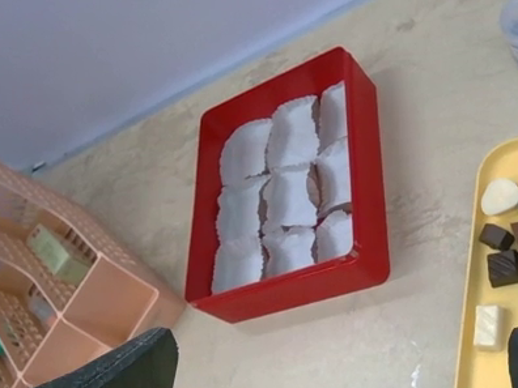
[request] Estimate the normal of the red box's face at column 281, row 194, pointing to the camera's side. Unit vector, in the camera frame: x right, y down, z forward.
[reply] x=-0.57, y=-0.46, z=-0.68
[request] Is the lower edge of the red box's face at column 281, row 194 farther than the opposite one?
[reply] no
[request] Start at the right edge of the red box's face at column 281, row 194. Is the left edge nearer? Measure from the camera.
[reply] no
